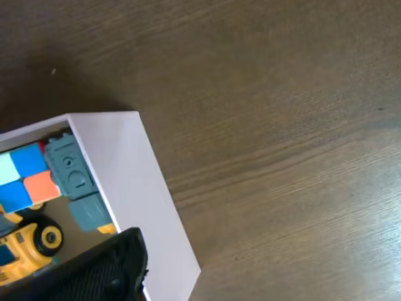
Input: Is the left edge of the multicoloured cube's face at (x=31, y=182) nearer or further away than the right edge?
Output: further away
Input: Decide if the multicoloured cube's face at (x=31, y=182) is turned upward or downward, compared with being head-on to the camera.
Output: down
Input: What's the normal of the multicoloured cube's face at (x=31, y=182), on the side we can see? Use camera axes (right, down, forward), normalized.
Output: [-0.22, 0.16, -0.96]
